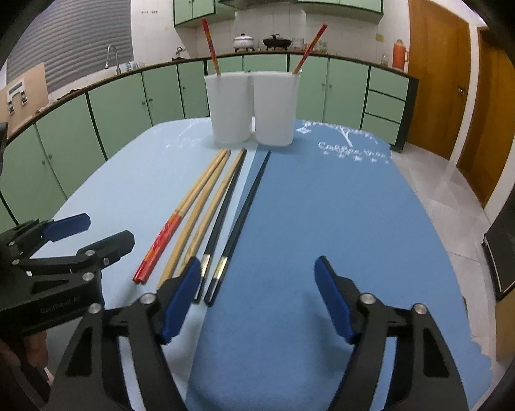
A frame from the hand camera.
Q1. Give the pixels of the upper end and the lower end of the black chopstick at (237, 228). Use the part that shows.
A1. (270, 151) and (206, 305)

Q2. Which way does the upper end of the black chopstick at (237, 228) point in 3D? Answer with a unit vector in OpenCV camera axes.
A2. x=0.22, y=-0.63, z=0.74

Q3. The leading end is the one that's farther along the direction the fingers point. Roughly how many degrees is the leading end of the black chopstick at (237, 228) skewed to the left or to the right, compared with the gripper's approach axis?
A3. 14° right

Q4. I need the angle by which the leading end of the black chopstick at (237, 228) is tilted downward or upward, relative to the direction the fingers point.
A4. 27° up

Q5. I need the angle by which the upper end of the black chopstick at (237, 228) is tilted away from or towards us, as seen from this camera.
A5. 49° away

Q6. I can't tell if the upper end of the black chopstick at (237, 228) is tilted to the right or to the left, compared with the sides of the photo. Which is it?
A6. Right

